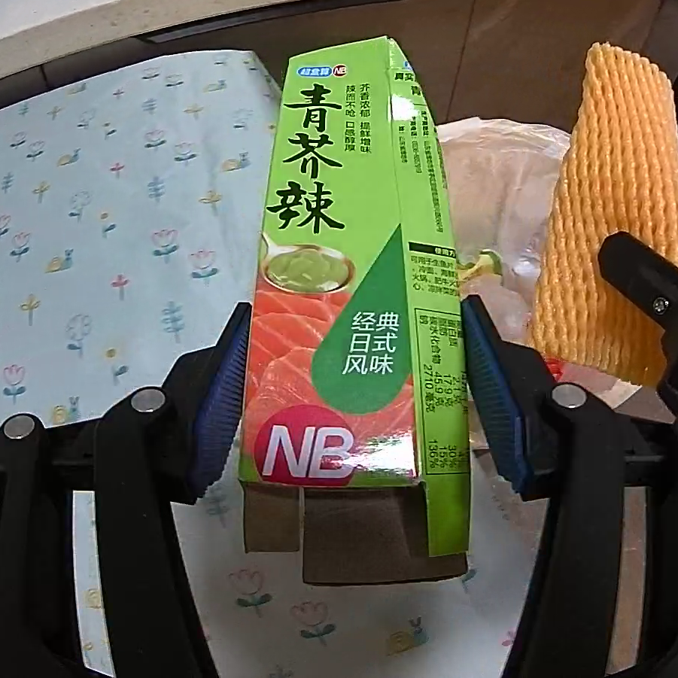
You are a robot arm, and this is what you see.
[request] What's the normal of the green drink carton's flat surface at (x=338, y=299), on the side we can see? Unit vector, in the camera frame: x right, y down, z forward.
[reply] [0.03, -0.34, -0.94]
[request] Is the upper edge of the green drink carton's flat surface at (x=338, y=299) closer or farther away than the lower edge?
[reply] Farther away
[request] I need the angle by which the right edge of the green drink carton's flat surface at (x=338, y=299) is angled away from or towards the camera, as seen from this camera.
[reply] Away by 2°
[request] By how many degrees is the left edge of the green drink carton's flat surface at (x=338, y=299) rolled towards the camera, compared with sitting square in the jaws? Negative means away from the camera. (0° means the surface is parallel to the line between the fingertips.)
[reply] 3
